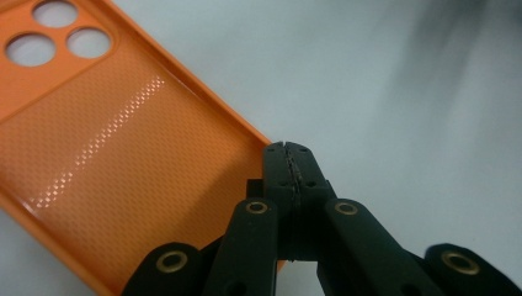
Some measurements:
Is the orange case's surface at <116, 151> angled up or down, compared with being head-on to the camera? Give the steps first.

Normal (right, down, forward): (0.28, -0.31, -0.91)
Result: Up

